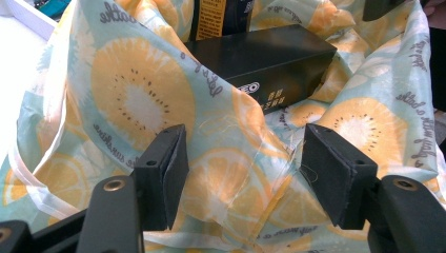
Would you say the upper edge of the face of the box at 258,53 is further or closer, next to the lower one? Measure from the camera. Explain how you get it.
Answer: Normal (right, down, forward): x=0.13, y=-0.63, z=-0.76
Result: further
